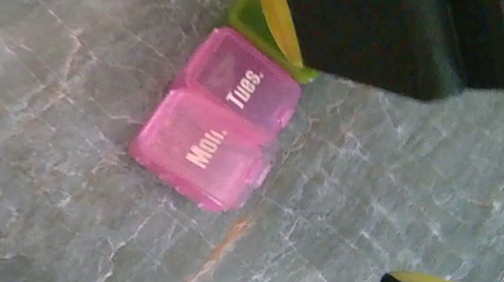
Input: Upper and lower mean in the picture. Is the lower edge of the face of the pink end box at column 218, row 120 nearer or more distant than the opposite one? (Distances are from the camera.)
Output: nearer
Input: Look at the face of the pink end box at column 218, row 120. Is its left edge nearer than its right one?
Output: yep
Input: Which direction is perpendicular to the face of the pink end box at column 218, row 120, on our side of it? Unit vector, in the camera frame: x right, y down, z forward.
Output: x=0.39, y=-0.16, z=-0.91
